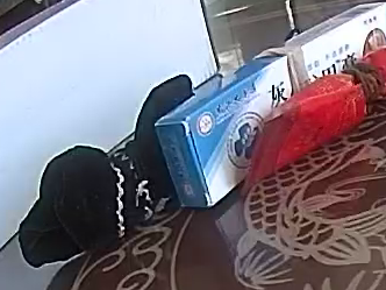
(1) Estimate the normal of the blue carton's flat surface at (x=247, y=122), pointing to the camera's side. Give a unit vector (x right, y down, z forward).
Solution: [0.66, -0.02, -0.75]
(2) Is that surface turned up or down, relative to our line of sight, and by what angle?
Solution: up by 1°
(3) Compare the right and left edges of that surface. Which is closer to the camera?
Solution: left
